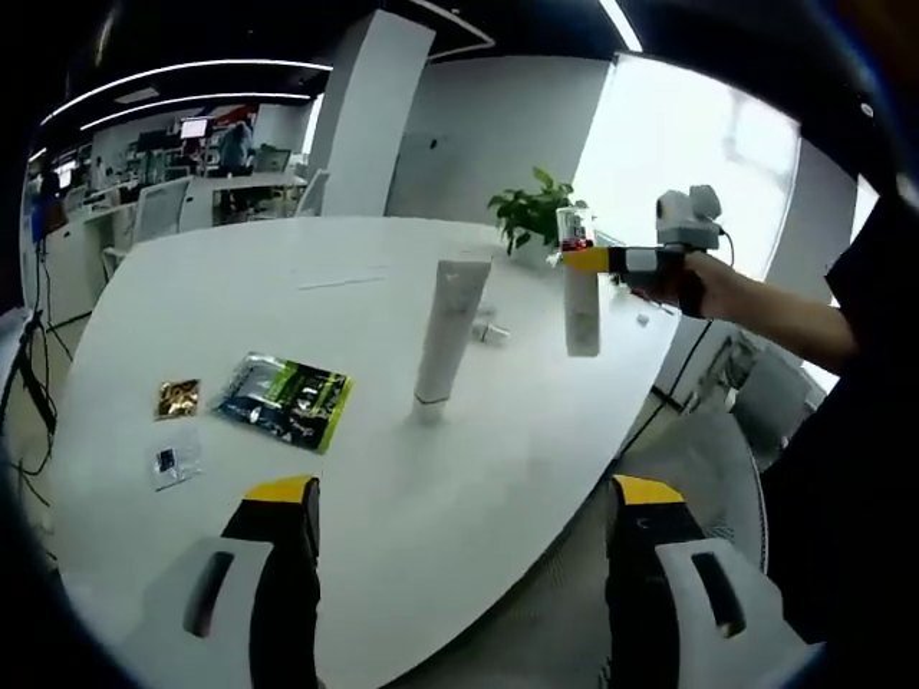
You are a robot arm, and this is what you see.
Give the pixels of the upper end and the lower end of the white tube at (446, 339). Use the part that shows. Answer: (467, 257) and (425, 421)
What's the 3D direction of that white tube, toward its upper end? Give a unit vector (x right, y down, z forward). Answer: (0.23, -0.84, -0.49)
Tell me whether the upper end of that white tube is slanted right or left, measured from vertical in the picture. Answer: Right
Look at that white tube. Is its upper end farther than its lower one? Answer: No
